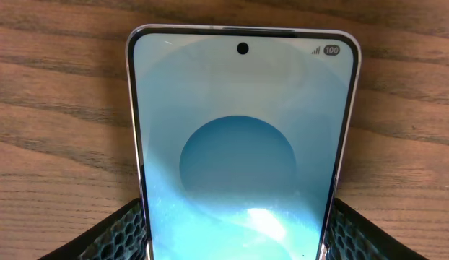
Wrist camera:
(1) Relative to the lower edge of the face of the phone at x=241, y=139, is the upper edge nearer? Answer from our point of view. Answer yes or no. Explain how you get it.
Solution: Normal (right, down, forward): (-0.06, 0.32, -0.94)
Result: yes
